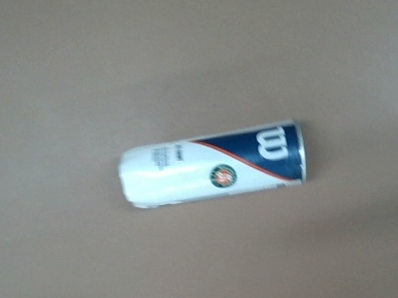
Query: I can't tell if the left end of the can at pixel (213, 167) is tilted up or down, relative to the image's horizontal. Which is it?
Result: Down
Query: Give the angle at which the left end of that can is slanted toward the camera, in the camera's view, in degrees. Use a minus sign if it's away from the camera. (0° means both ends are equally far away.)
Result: -6
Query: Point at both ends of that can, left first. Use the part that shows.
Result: (121, 185) and (304, 150)
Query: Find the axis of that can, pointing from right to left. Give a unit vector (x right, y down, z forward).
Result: (-0.97, 0.19, 0.12)
